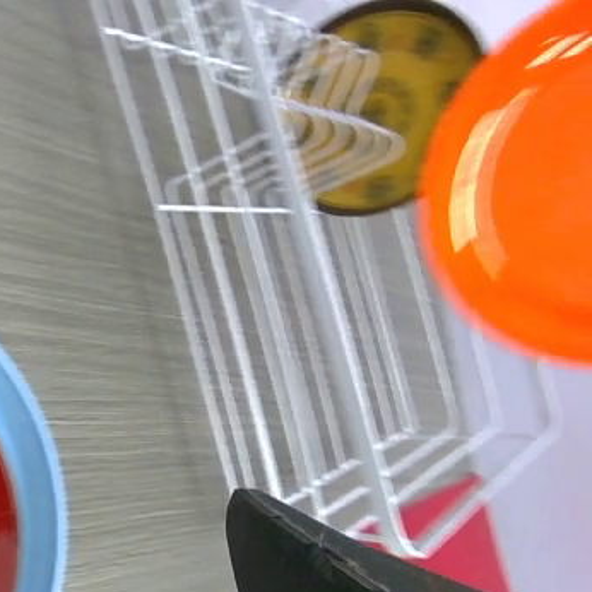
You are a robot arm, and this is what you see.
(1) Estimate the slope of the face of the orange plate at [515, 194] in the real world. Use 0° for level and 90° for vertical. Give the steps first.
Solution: Normal (right, down, forward): [-0.12, 0.05, -0.99]
Up: [0.84, -0.29, -0.46]
Result: 70°
